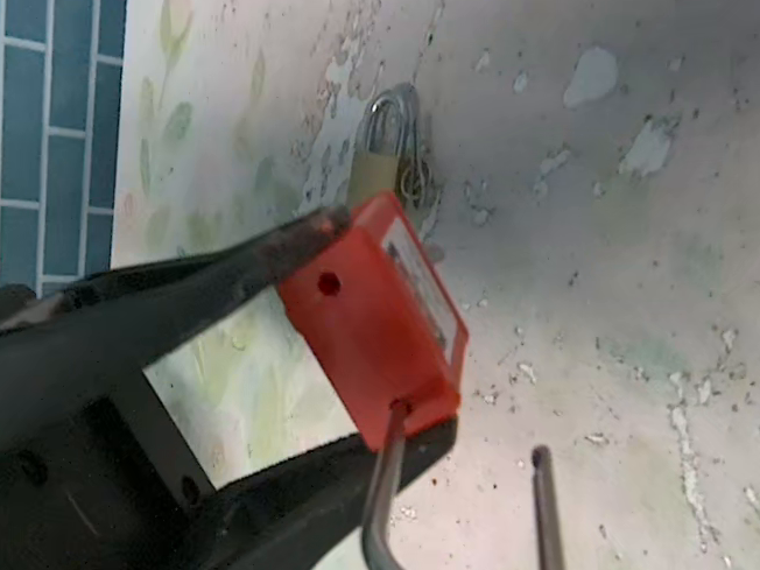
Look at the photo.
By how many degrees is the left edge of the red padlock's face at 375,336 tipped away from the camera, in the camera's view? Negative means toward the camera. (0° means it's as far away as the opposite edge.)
6
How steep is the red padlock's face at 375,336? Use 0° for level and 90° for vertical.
49°
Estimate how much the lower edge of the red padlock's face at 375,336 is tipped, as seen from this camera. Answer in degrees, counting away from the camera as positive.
16
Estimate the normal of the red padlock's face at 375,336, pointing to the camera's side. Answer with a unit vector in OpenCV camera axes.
x=-0.09, y=0.22, z=-0.97
